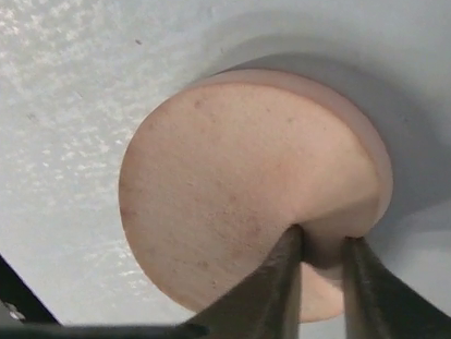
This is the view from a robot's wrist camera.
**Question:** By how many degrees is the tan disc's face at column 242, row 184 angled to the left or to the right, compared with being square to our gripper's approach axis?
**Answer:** 10° left

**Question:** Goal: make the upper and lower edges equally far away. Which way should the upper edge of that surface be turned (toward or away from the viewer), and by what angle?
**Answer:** Turn it 29° away from the viewer

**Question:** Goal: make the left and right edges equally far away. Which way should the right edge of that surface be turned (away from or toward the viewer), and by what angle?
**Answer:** Turn it 20° away from the viewer

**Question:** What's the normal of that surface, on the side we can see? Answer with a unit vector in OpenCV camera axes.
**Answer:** x=-0.34, y=0.43, z=-0.84

